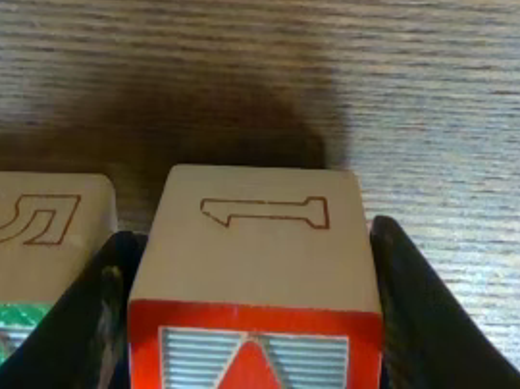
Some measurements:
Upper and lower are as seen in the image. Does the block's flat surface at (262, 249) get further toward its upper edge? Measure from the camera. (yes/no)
yes
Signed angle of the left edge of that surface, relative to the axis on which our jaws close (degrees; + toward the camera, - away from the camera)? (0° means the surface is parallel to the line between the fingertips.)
0
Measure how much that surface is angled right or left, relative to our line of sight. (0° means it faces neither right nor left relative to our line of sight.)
right by 2 deg
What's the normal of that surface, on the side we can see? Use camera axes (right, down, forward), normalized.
x=0.02, y=-0.81, z=-0.58
